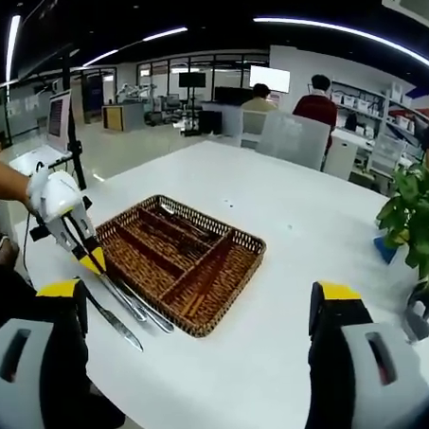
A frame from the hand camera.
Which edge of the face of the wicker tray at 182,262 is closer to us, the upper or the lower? the lower edge
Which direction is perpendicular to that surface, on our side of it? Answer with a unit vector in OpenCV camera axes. x=0.08, y=-0.79, z=-0.61
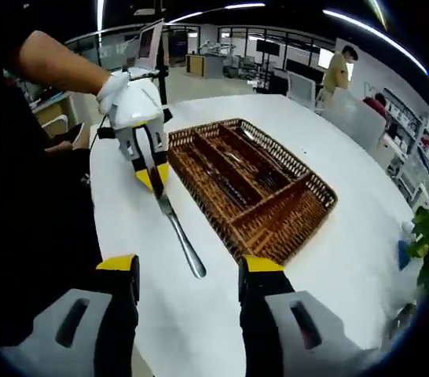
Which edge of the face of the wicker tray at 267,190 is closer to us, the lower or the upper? the lower edge
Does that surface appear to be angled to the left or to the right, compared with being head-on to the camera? to the right
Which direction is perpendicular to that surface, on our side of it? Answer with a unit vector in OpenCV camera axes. x=0.10, y=-0.65, z=-0.75
